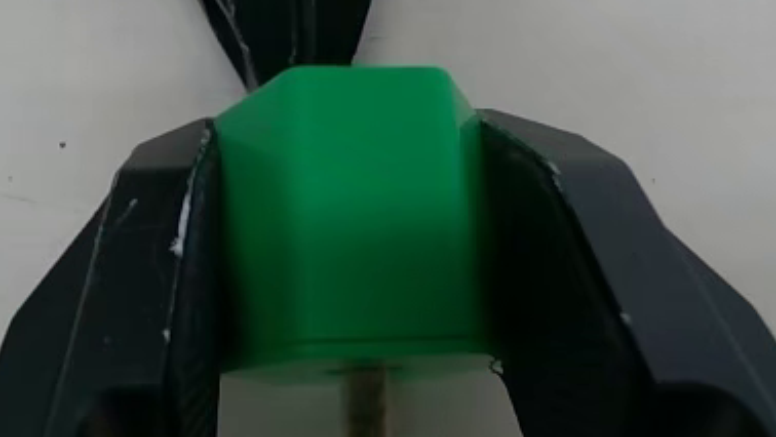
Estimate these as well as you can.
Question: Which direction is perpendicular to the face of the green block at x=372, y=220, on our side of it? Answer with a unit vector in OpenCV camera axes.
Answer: (0.22, -0.25, -0.94)

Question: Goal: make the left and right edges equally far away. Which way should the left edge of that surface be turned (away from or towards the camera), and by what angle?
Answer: Turn it away from the camera by 12 degrees

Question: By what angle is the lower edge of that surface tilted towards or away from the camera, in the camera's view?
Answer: Towards the camera by 14 degrees

